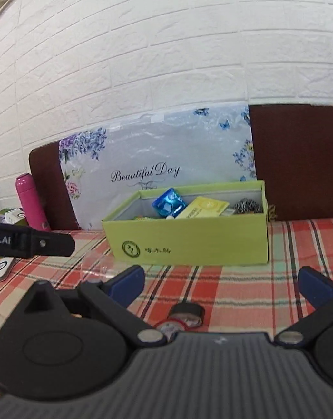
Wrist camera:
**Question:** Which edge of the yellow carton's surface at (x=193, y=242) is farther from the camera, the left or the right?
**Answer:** left

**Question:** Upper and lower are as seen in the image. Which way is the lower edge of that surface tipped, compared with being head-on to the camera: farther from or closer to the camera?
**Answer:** farther

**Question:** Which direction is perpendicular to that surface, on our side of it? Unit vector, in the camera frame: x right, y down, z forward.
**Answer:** x=-0.33, y=0.44, z=-0.84

